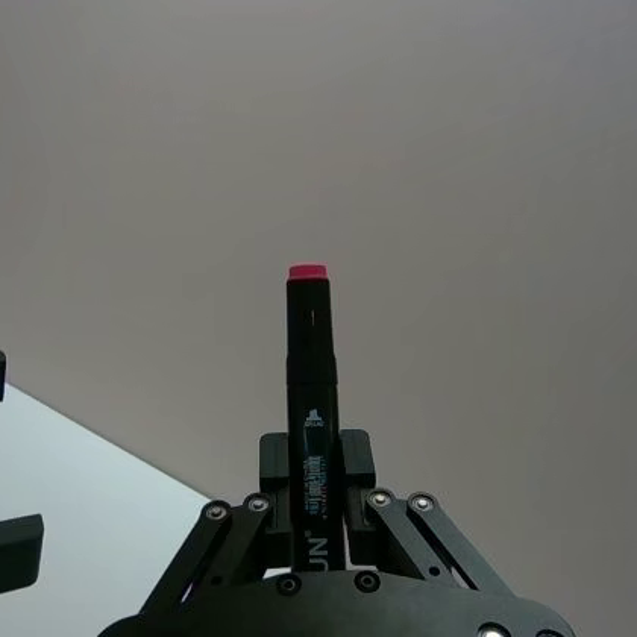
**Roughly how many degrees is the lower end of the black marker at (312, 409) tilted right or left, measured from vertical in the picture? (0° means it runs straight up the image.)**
Right by 2°

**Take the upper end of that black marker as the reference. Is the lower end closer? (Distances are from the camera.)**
Yes

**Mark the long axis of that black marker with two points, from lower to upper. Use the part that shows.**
(319, 570) and (307, 264)

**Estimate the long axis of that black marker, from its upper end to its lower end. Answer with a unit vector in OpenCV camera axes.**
(0.04, 0.95, -0.31)

